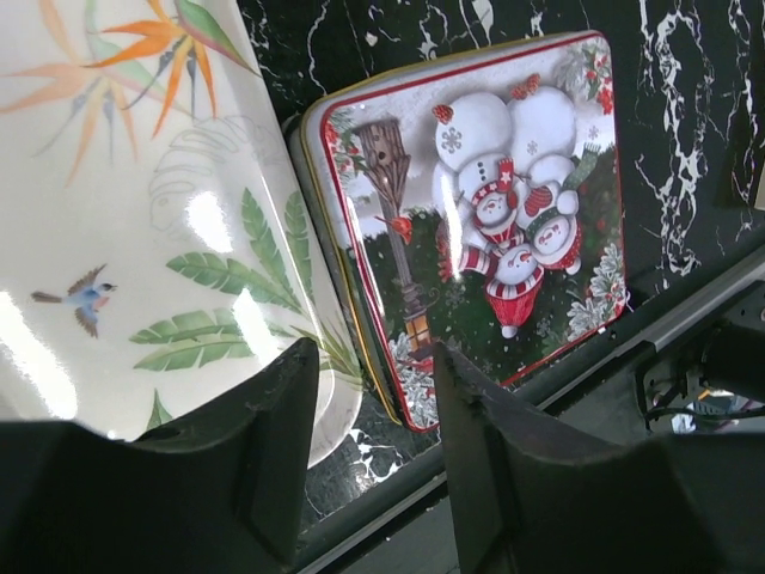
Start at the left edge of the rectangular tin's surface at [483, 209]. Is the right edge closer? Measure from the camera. No
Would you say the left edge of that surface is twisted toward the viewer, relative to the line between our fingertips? Yes
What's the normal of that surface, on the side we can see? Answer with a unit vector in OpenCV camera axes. [0.46, 0.20, -0.86]
